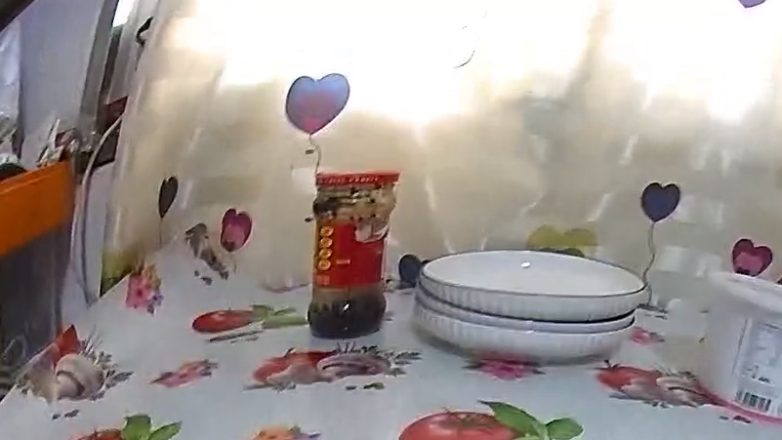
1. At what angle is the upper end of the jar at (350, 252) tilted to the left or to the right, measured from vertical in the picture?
3 degrees right
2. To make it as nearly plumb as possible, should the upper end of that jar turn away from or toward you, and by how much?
turn it 1 degree toward me
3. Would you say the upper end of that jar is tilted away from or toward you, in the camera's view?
toward
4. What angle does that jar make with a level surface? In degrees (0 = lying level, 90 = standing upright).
89 degrees
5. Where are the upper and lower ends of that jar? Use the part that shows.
(356, 168) and (348, 337)
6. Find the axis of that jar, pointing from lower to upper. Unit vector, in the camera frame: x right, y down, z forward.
(0.02, -0.99, -0.11)
